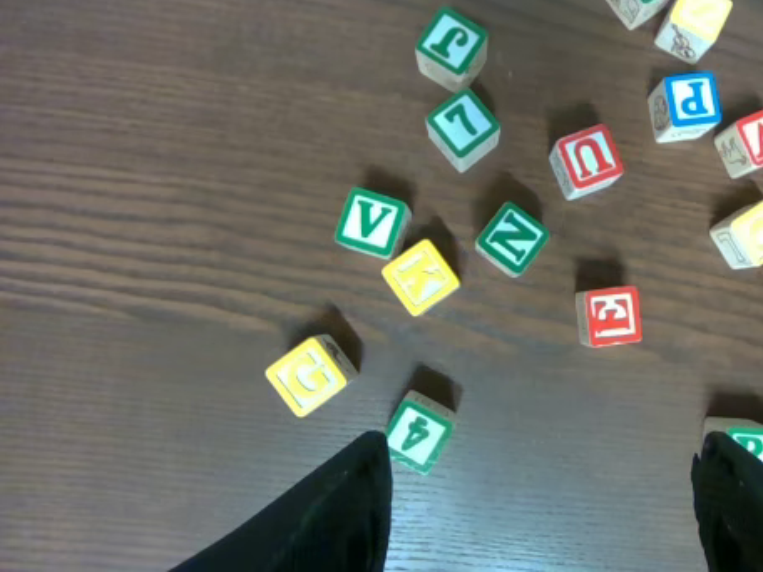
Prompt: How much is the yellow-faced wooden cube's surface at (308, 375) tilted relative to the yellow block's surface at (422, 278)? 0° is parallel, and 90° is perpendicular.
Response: 2 deg

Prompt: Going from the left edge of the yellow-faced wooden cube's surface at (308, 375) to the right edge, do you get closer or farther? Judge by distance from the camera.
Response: closer

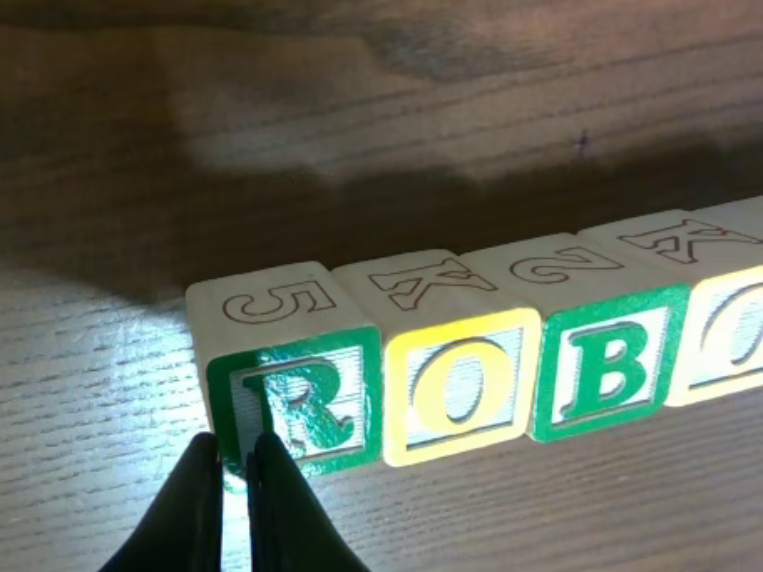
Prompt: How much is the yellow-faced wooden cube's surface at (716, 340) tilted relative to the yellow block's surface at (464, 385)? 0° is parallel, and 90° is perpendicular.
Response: 0 deg

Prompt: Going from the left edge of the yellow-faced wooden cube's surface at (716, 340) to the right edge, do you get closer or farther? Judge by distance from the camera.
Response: farther

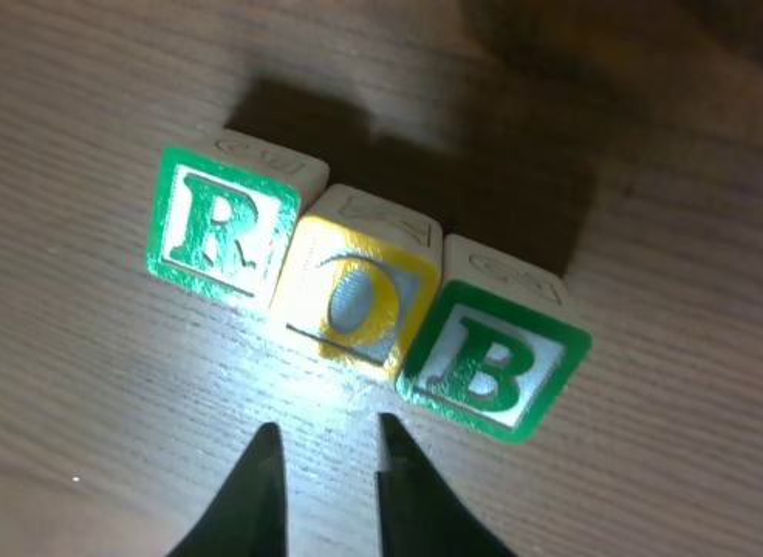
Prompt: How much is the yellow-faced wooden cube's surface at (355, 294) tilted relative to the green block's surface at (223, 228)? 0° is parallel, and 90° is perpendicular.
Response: 0 deg

